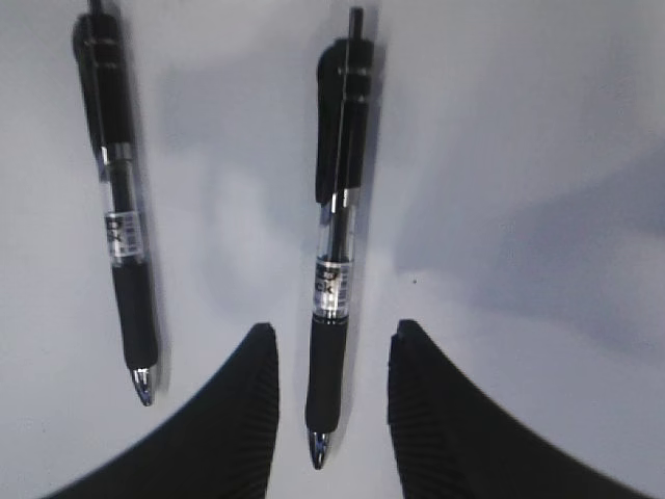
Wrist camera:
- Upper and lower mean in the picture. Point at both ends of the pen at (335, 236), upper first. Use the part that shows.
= (351, 7) and (319, 469)
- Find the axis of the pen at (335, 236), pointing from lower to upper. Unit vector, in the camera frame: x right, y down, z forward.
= (0.07, -0.97, -0.22)
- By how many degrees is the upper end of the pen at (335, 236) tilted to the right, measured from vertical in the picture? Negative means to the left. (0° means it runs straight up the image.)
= 4
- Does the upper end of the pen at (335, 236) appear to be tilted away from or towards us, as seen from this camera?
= Towards.
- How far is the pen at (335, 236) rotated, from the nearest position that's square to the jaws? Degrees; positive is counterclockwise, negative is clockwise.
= -4
